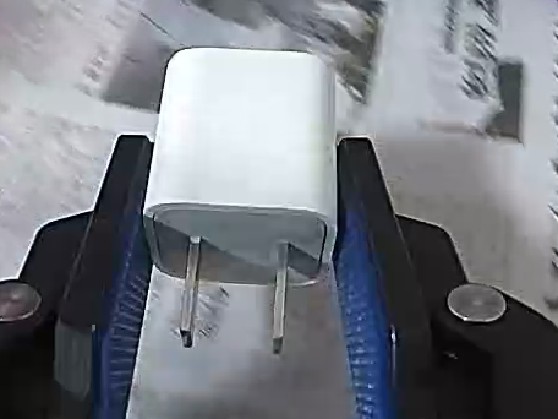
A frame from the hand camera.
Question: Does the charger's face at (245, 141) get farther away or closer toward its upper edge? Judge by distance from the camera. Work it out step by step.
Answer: Normal (right, down, forward): [0.00, -0.46, -0.89]
Result: farther away

